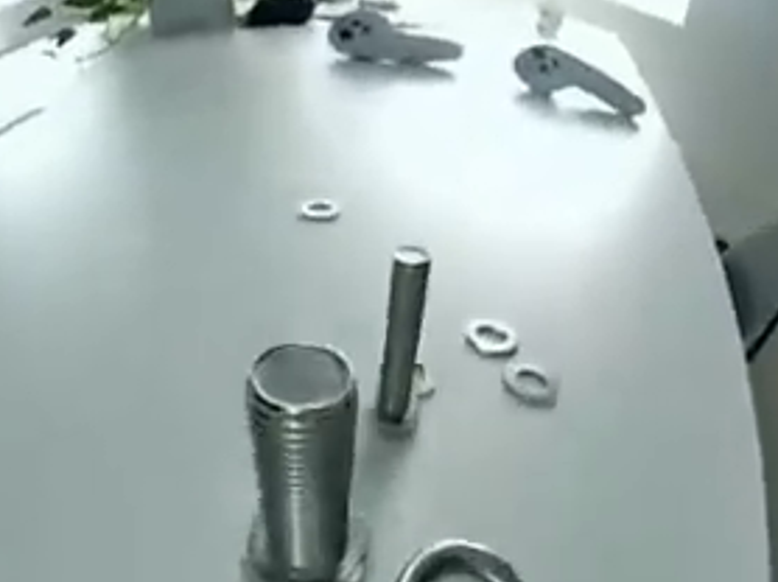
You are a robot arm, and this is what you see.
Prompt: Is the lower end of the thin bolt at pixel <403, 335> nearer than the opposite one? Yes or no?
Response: No.

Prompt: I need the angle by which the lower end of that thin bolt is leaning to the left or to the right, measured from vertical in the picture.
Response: 7 degrees left.

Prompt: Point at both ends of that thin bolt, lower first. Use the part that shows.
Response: <391, 424> and <413, 246>

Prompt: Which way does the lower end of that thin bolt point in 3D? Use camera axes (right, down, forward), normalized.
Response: x=-0.08, y=0.81, z=0.58

